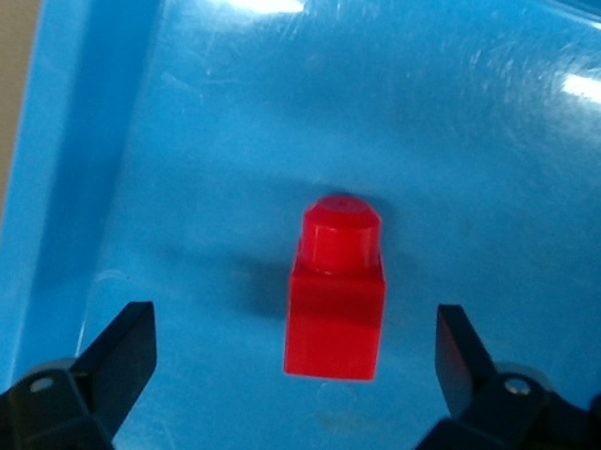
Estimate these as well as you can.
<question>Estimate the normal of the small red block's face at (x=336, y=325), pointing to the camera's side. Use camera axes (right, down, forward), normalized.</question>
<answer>[-0.06, 0.35, -0.93]</answer>
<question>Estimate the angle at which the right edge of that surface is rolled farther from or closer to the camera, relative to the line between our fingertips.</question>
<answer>1 deg closer to the camera</answer>
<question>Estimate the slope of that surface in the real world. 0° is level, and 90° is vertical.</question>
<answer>3 deg</answer>
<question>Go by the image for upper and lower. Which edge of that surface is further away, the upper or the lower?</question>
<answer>the lower edge</answer>
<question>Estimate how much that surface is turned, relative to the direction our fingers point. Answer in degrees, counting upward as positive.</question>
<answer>-7</answer>
